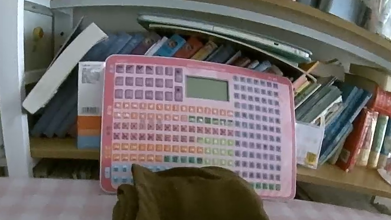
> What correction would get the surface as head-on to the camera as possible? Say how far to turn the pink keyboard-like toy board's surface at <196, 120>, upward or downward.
turn it down by 14°
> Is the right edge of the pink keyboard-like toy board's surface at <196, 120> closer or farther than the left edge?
farther
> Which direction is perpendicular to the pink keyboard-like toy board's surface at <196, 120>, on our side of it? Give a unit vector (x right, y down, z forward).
(0.25, -0.27, -0.93)
